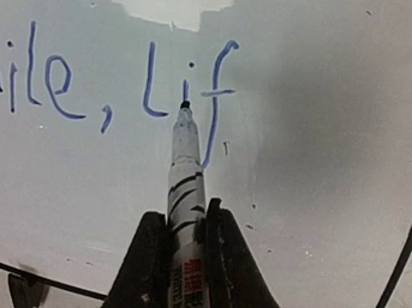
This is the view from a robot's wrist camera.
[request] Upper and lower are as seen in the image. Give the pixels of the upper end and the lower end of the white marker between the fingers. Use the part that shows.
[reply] (185, 101) and (187, 307)
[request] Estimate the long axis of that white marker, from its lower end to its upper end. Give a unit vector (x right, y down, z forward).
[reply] (-0.05, -0.52, 0.85)
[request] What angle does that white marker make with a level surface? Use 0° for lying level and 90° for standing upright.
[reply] 32°
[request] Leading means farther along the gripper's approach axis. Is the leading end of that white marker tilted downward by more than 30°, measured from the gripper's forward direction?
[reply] no
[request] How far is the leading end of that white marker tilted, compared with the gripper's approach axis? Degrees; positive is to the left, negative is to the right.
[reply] 0
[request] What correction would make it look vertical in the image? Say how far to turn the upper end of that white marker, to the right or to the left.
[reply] turn it to the right by 1°
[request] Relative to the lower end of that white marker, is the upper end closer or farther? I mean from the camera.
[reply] farther
